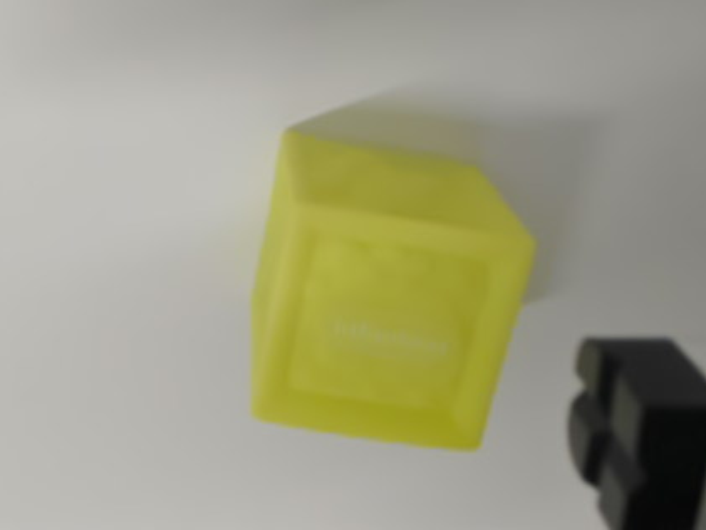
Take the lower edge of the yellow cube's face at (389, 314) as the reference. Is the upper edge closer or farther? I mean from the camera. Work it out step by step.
Normal (right, down, forward): [0.12, 0.43, -0.89]
Result: closer

